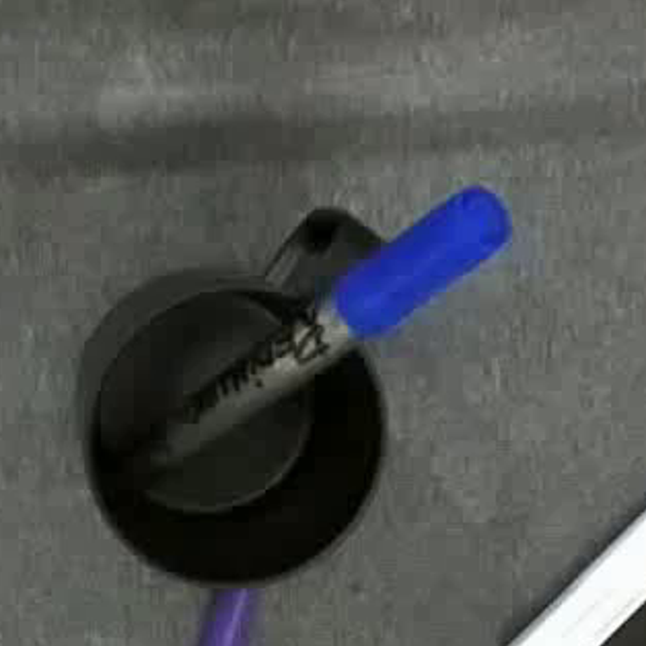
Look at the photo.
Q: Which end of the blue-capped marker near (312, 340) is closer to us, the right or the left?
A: the right end
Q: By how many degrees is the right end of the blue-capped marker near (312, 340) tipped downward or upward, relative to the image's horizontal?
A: 36 degrees upward
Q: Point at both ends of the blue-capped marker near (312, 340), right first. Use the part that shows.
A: (501, 203) and (133, 469)
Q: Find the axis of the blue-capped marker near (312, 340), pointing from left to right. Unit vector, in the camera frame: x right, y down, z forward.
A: [0.60, -0.42, -0.68]
